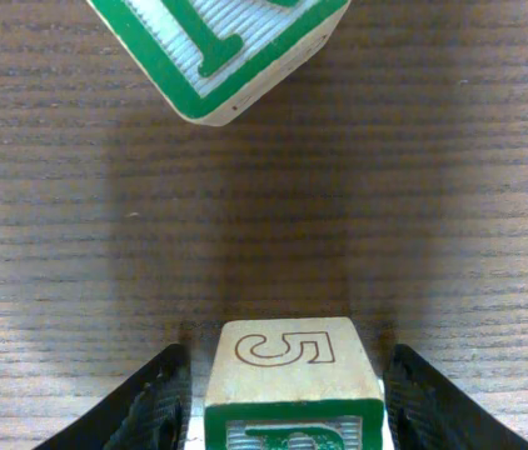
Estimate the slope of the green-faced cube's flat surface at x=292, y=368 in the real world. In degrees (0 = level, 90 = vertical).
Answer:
89°
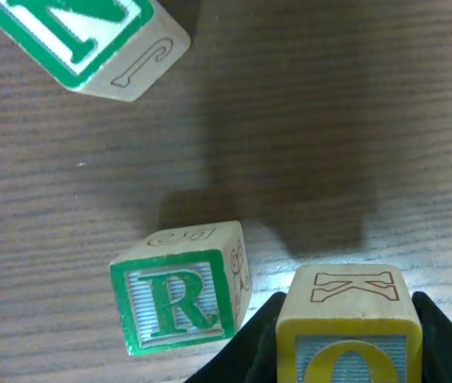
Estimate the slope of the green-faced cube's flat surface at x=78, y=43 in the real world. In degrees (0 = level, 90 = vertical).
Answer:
2°
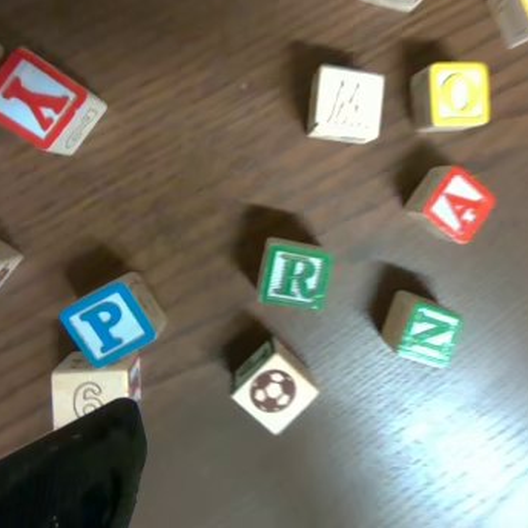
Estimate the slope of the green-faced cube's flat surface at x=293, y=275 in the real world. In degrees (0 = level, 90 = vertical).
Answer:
2°
